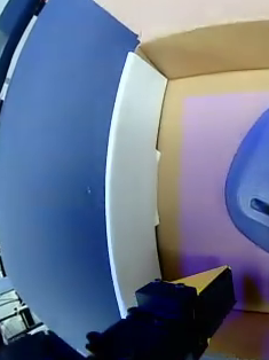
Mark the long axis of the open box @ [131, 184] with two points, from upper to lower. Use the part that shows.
[150, 55] and [146, 313]

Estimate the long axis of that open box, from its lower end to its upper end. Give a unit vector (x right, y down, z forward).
(0.02, -1.00, 0.00)

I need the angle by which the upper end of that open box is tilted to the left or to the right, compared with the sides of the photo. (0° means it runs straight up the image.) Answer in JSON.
{"direction": "right", "degrees": 1}

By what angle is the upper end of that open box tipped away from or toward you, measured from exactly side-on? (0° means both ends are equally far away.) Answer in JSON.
{"direction": "toward", "degrees": 1}

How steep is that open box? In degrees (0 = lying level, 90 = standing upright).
1°

